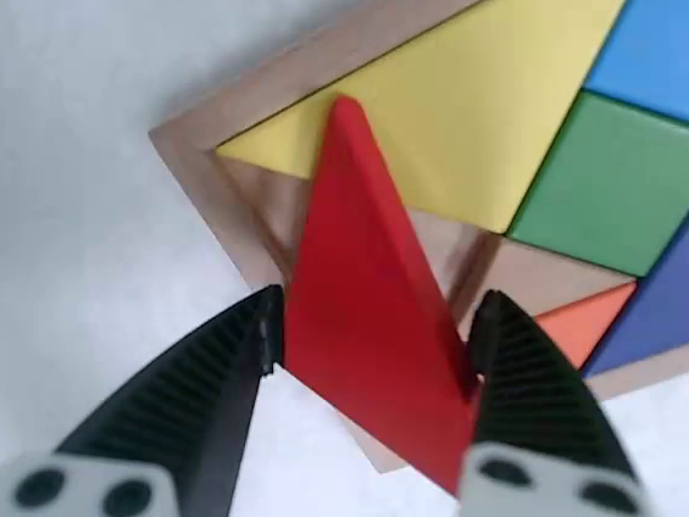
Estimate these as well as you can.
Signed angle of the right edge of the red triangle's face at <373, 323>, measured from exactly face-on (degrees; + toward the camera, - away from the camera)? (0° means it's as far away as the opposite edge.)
36
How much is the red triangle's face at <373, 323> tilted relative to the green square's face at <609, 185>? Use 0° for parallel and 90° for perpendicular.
36 degrees
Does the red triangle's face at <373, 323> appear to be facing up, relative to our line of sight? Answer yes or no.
No
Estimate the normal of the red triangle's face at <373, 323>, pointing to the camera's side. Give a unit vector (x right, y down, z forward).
x=-0.57, y=0.32, z=-0.76
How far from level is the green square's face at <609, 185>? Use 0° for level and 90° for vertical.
1 degree
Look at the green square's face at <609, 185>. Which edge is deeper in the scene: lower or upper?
Lower
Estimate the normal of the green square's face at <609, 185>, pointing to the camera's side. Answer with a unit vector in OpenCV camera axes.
x=0.00, y=0.51, z=-0.86
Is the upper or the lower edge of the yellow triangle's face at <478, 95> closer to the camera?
Upper
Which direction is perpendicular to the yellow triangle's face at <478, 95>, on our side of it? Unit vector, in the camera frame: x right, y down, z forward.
x=0.04, y=0.51, z=-0.86
